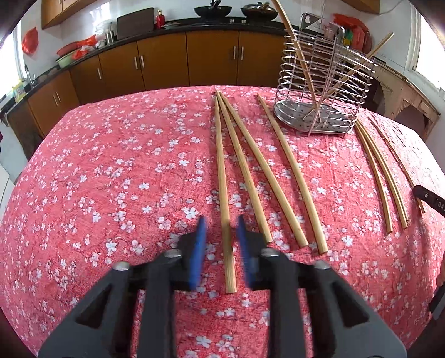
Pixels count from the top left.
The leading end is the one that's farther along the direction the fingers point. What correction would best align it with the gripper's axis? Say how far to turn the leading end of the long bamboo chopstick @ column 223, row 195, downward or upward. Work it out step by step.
Ends: upper column 216, row 97; lower column 230, row 293
Axis, lower to upper (right, down, forward): (-0.06, -0.79, 0.61)
Fingers: (-0.01, -0.27, 0.96)
Result: turn it down by 36°

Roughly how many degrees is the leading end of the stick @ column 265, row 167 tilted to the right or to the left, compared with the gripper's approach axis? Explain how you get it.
Ends: upper column 220, row 92; lower column 304, row 246
Axis, lower to upper (right, down, forward): (-0.25, -0.76, 0.60)
Fingers: (-0.01, -0.27, 0.96)
Result: left by 17°

